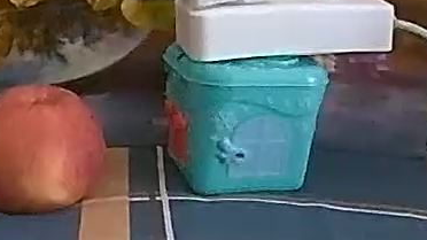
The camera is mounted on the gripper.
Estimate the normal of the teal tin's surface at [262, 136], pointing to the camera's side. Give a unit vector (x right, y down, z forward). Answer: (0.29, 0.40, -0.87)
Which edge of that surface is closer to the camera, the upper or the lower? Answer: the upper edge
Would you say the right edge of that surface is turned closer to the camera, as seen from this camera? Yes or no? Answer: no
